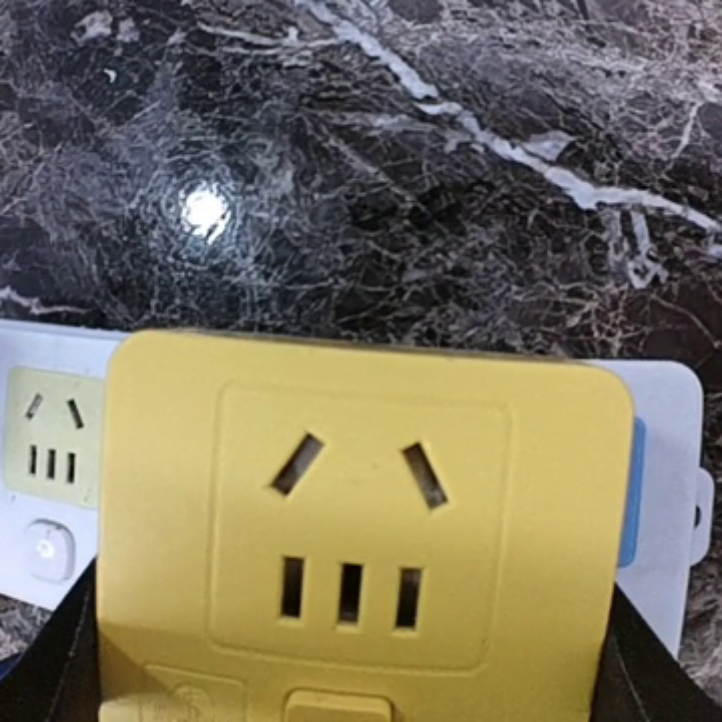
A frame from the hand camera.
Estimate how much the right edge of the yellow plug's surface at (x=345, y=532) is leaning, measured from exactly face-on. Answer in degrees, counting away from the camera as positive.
-5
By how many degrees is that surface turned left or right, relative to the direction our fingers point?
Left by 4°.
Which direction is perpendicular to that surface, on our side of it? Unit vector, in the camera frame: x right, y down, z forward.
[-0.07, 0.02, -1.00]
